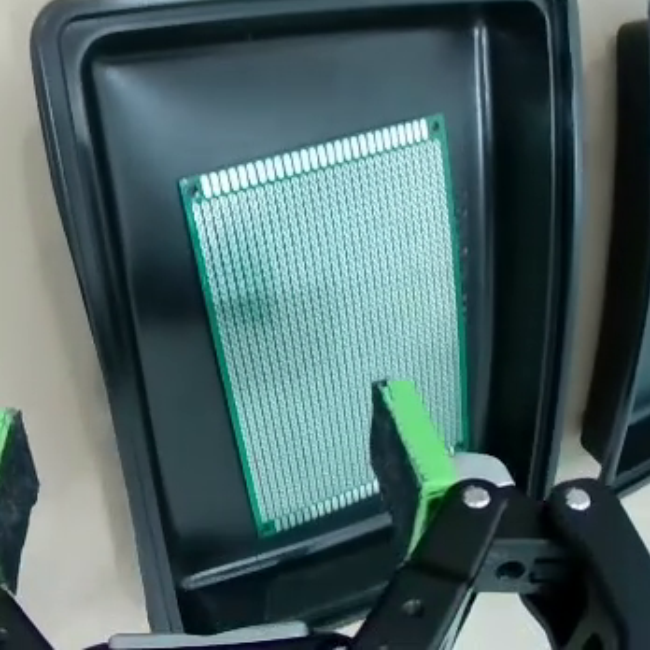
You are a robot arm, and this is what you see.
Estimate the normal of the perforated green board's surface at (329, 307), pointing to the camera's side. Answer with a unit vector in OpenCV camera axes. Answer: x=0.43, y=0.35, z=-0.83
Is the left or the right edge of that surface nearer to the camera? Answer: The left edge
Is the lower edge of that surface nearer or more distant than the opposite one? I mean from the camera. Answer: More distant
